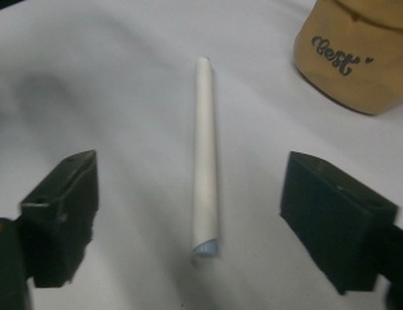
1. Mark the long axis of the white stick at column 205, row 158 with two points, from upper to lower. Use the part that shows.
column 204, row 57 and column 207, row 260
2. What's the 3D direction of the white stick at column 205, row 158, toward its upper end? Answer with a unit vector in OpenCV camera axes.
[0.00, -0.82, 0.58]
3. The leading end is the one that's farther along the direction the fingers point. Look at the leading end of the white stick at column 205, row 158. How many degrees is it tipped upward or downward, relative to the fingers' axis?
37 degrees upward.
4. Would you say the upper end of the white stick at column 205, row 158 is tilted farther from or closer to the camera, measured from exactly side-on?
Farther from the camera.
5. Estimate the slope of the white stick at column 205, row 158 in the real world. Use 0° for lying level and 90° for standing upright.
1 degree.
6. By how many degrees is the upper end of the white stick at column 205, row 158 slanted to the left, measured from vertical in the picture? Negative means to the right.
1
